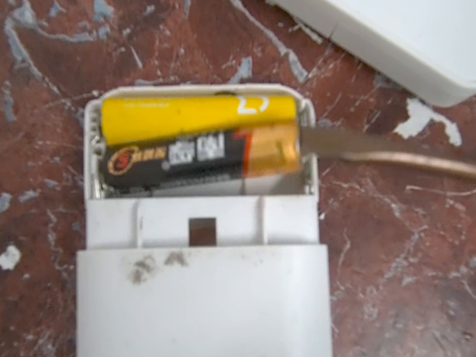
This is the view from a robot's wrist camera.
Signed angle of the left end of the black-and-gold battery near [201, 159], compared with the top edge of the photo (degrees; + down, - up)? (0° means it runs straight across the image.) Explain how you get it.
Ends: left [101, 173]; right [299, 145]
Result: 8
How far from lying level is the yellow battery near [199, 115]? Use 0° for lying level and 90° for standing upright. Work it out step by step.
Ends: left [101, 124]; right [296, 106]
Axis, right to left (right, down, forward): [-1.00, 0.08, -0.04]
Up: [0.10, -0.18, -0.98]
Result: 4°.
